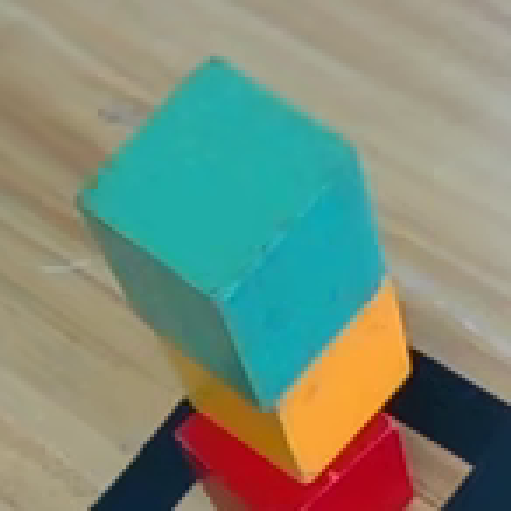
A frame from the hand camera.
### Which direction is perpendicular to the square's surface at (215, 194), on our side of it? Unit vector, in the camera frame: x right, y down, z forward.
(-0.23, -0.55, -0.80)

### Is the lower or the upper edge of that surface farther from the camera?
upper

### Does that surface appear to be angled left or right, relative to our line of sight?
left

